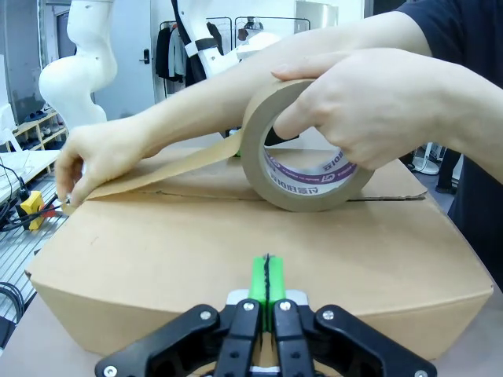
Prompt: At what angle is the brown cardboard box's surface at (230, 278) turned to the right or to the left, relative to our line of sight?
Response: 4 degrees left

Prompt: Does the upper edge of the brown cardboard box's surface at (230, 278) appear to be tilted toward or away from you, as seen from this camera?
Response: away

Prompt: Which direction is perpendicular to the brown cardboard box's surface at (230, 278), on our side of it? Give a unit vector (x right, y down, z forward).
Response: x=0.00, y=-0.87, z=-0.50

